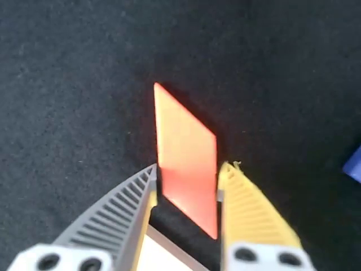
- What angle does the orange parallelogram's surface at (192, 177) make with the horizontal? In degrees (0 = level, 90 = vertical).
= 2 degrees
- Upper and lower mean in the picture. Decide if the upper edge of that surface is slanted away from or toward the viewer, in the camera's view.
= toward
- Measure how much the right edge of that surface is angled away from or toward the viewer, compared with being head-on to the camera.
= toward by 5 degrees
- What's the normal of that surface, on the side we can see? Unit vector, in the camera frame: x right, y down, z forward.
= x=-0.12, y=0.20, z=-0.97
